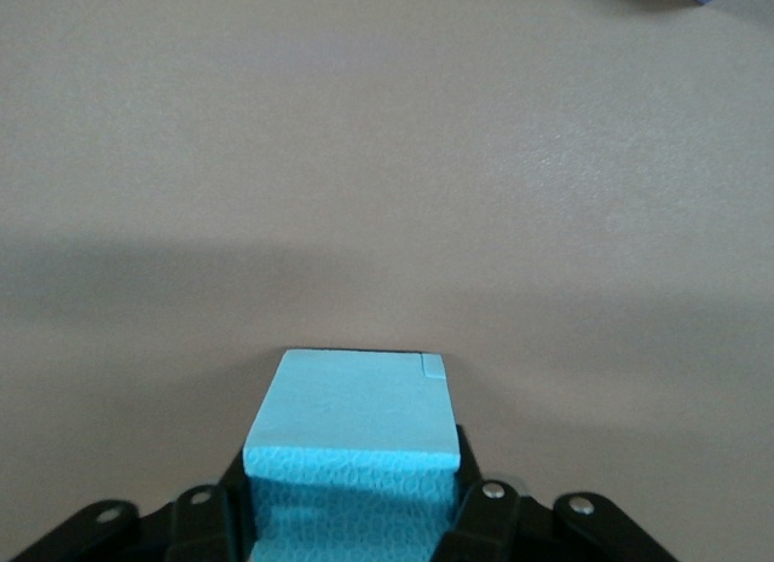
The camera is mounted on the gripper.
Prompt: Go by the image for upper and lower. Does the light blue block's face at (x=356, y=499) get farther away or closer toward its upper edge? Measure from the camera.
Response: closer

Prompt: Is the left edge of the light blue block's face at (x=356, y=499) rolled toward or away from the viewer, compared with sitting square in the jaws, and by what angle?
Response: 1° toward the viewer

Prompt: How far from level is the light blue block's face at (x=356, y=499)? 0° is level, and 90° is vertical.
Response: 3°

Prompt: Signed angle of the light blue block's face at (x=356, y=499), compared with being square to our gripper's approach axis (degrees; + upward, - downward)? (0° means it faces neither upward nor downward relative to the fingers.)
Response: -3

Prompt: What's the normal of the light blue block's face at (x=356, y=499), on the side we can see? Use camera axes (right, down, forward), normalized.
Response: [0.03, 0.19, -0.98]

